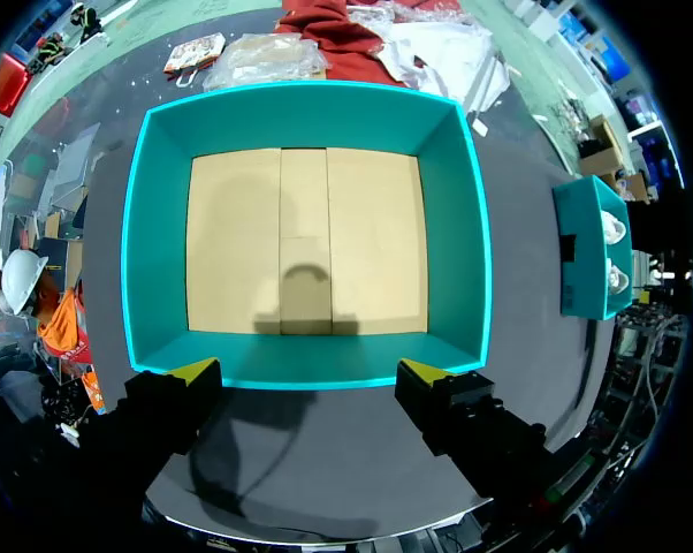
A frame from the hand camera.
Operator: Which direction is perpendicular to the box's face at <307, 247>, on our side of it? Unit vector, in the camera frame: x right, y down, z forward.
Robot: (0.14, 0.01, -0.99)
